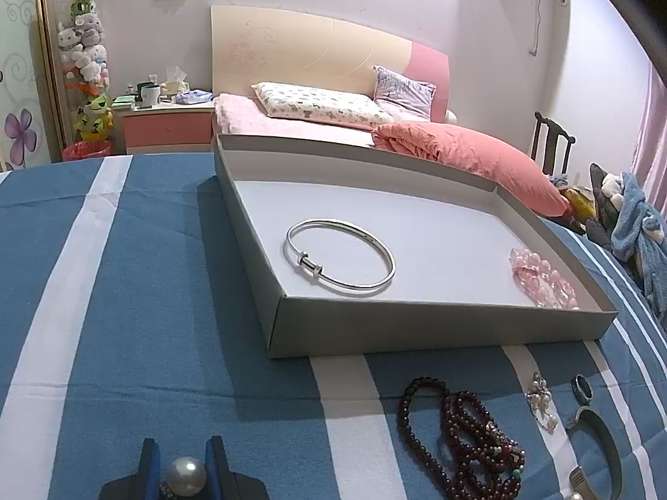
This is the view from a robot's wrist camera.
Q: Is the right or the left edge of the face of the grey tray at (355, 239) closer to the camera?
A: The left edge.
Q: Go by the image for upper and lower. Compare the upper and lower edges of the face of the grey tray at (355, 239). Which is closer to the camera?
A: The lower edge.
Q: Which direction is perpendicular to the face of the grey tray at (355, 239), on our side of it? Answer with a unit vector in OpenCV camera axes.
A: (0.25, -0.82, -0.52)
